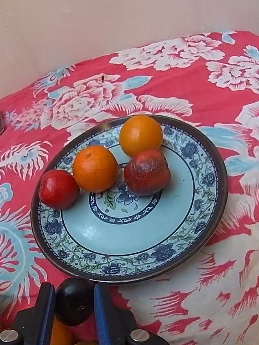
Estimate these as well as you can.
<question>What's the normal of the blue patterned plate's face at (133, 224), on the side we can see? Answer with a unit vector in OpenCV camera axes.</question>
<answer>(-0.27, -0.65, -0.71)</answer>
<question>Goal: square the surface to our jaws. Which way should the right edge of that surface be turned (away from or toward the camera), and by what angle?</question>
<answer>Turn it 26 deg away from the camera.</answer>
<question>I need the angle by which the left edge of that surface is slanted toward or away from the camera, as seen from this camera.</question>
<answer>16 deg away.</answer>
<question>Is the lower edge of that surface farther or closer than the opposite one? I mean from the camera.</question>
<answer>Closer.</answer>
